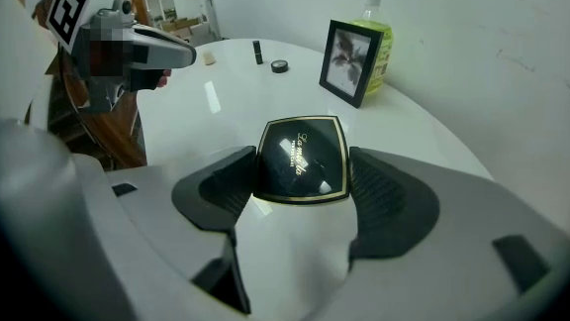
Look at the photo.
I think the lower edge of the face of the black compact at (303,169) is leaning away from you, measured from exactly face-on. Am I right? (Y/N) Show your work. Normal (right, down, forward): x=-0.21, y=-0.26, z=-0.94
Result: N
